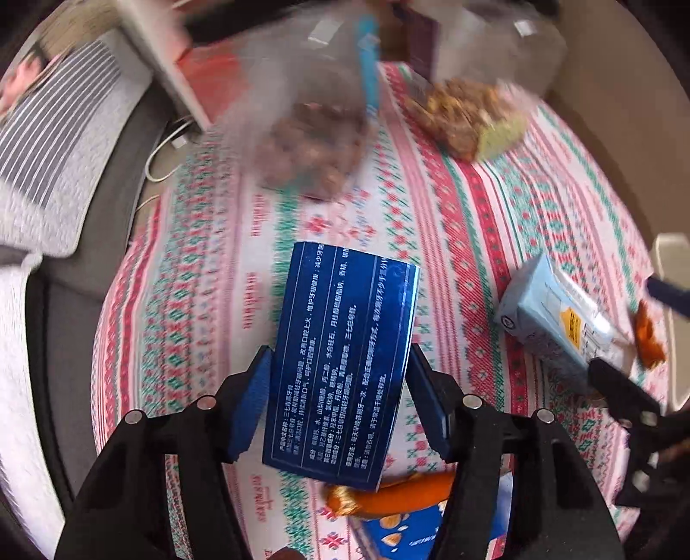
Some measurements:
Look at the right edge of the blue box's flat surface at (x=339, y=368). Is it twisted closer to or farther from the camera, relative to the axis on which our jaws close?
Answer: Closer to the camera.
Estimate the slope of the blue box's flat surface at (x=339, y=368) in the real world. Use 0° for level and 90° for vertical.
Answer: 7°.
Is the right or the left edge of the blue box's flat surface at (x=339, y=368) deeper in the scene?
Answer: The left edge.
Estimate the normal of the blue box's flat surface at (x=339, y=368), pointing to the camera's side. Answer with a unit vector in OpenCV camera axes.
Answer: x=-0.13, y=-0.17, z=-0.98
